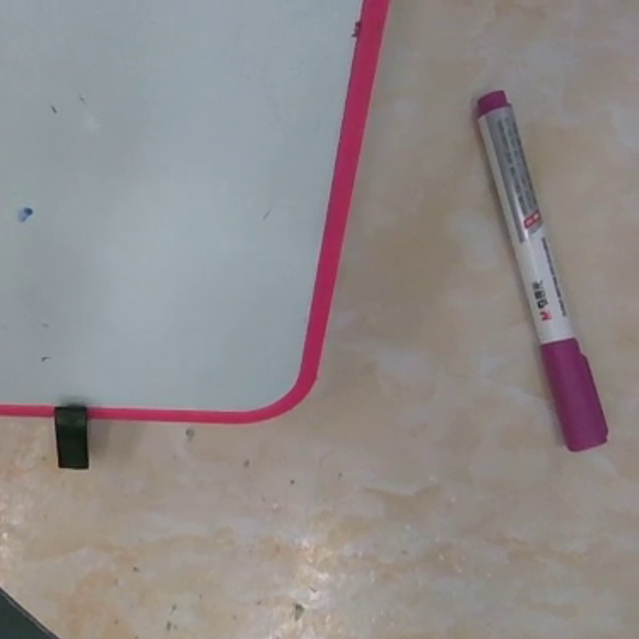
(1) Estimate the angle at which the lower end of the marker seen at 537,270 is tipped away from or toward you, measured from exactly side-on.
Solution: 6° toward
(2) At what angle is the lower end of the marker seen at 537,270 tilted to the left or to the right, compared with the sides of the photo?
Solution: 16° right
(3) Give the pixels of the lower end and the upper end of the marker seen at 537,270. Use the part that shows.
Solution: 590,448 and 486,94
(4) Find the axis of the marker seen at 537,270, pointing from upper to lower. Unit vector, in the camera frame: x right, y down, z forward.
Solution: (0.25, 0.96, -0.11)
